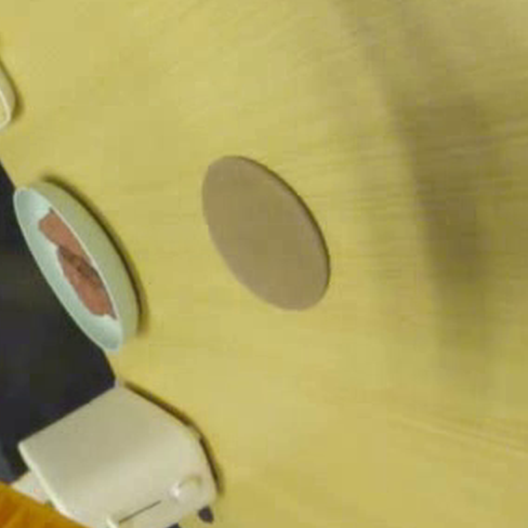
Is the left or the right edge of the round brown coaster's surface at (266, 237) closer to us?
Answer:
Right.
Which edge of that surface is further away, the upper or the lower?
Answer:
Lower.
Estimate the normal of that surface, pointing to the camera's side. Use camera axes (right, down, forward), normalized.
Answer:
[-0.72, 0.47, -0.50]
